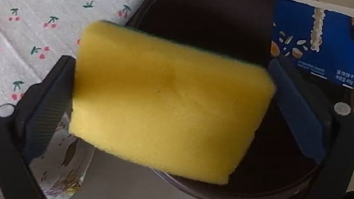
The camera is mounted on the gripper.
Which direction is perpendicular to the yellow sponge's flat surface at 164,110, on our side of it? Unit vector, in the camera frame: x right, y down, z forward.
x=-0.09, y=0.37, z=-0.92
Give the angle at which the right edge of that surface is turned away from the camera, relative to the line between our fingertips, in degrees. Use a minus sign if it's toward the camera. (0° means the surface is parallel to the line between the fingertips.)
-7
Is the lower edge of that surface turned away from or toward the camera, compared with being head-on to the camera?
away
